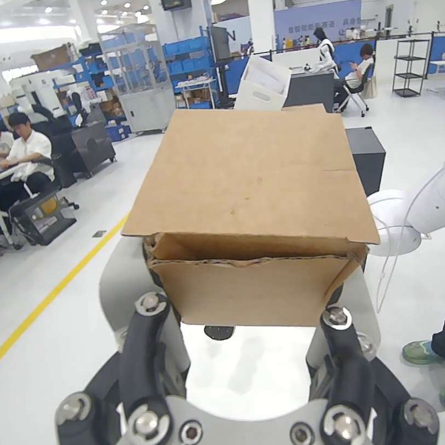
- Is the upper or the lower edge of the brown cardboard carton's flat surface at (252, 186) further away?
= the upper edge
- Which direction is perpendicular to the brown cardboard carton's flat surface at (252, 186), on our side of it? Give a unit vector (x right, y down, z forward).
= x=-0.11, y=-0.63, z=-0.77
